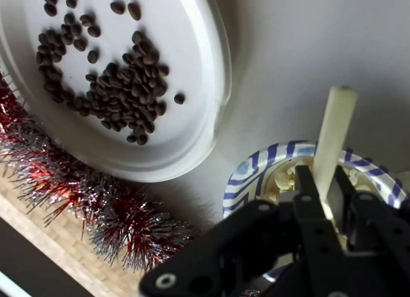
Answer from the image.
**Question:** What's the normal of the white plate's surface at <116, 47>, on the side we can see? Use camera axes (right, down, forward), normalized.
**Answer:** [-0.43, 0.45, -0.78]

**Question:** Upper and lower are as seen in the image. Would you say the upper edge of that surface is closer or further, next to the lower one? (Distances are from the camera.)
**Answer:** Closer.

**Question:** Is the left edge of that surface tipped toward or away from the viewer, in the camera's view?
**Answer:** Away.

